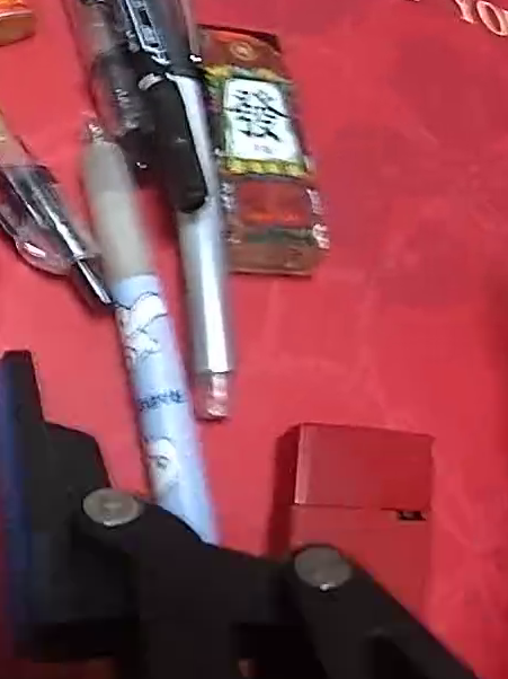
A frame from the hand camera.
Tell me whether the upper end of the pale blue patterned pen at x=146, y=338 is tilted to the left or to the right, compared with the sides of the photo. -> left
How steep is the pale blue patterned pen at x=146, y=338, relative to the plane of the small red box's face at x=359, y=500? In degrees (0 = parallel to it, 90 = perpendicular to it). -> 0 deg
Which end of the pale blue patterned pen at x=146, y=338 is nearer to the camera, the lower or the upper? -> lower
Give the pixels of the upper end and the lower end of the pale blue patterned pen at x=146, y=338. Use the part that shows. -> x=94, y=130 and x=188, y=547
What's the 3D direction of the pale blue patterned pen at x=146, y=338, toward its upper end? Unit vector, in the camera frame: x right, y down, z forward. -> [-0.28, -0.93, 0.26]
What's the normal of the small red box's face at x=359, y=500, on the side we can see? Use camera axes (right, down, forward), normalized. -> [0.36, -0.34, -0.87]
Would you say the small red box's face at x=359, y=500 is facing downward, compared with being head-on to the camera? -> nope
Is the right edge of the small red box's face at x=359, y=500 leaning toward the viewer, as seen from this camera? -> nope
